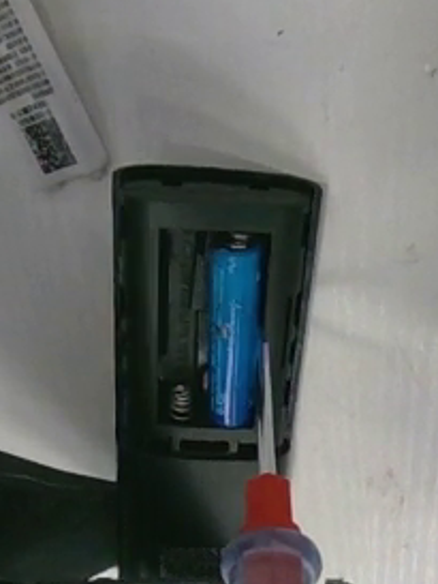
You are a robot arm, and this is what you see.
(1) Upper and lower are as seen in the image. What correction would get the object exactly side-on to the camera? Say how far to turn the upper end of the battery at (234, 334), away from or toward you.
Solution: turn it 24 degrees away from me
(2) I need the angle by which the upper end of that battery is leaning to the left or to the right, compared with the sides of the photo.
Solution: 1 degree right
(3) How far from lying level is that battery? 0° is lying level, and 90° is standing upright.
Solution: 5 degrees
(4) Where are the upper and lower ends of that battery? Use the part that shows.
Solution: (236, 238) and (232, 427)
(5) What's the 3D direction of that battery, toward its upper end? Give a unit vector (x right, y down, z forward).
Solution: [0.02, -0.93, -0.36]
